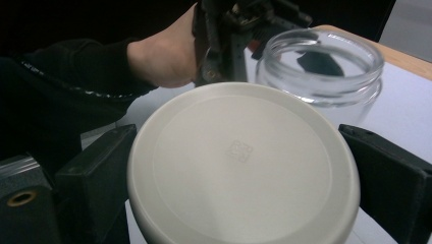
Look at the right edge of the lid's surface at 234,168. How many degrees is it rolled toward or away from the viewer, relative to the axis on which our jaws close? 0 degrees
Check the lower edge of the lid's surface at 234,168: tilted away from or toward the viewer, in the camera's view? toward
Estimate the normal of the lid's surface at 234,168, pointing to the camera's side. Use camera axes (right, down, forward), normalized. (0.01, -0.61, -0.79)
